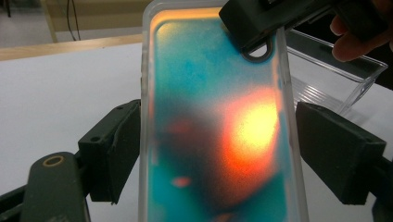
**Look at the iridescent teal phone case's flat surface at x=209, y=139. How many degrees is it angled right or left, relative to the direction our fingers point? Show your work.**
Normal (right, down, forward): [-0.01, -0.27, -0.96]
Fingers: [0.00, -0.30, 0.95]
Result: 1 degree left

